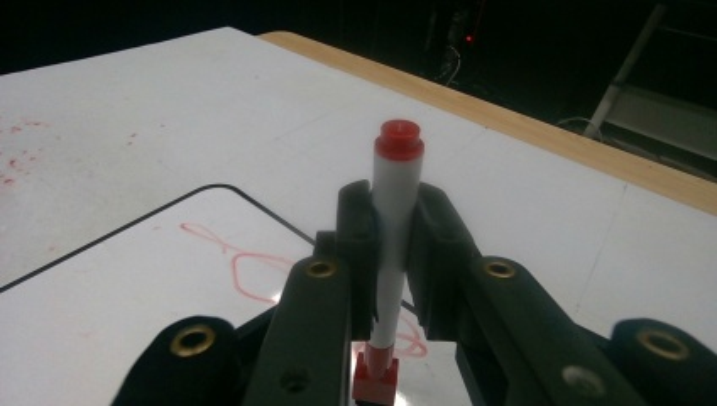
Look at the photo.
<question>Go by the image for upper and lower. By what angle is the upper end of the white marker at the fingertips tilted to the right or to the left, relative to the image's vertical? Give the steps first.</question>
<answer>Ends: upper (401,120); lower (382,379)
Result: to the right by 4 degrees</answer>
